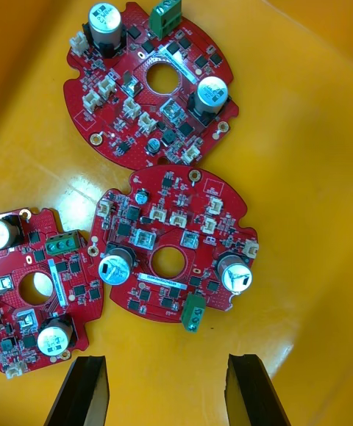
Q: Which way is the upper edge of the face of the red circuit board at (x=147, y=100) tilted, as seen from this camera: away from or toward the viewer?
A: away from the viewer
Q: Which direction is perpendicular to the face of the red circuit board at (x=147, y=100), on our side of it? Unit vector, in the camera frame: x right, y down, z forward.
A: [0.14, -0.09, -0.99]
